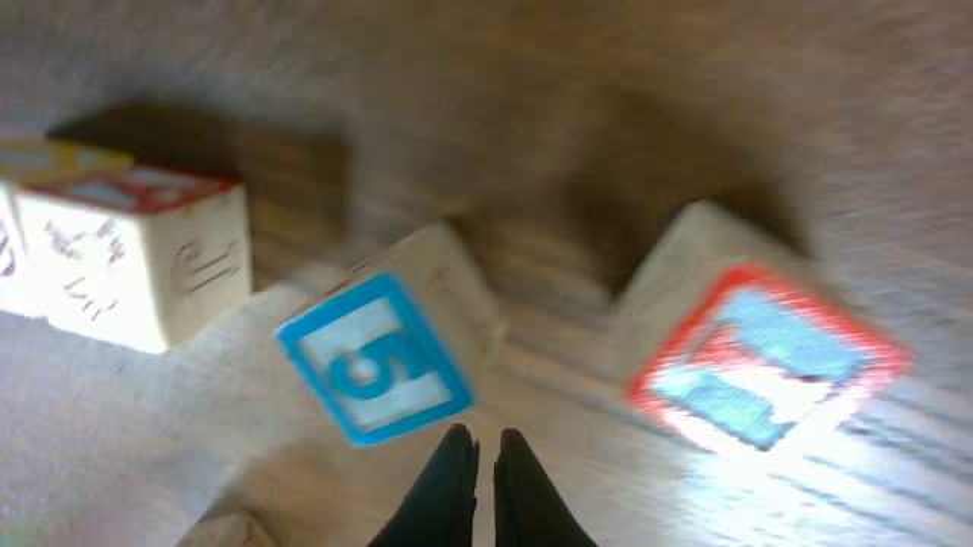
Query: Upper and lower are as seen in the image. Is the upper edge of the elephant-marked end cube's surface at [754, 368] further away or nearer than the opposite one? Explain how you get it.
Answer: Normal (right, down, forward): x=-0.19, y=0.38, z=-0.90
Result: nearer
